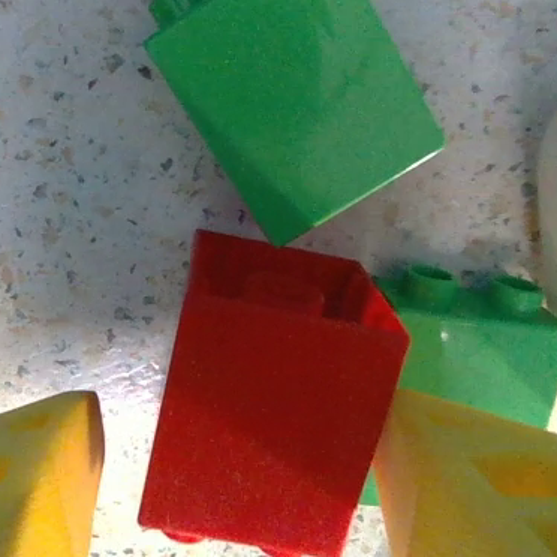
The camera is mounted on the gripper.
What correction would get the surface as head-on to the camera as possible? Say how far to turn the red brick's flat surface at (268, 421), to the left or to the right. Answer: turn it 6° left
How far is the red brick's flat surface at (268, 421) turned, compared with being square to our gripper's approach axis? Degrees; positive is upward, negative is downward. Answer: 15
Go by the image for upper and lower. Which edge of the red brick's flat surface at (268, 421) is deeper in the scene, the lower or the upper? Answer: lower
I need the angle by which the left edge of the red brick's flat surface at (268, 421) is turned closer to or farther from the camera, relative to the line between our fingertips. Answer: 2° closer
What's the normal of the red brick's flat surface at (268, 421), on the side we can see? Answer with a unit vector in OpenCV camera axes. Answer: x=0.10, y=0.32, z=-0.94
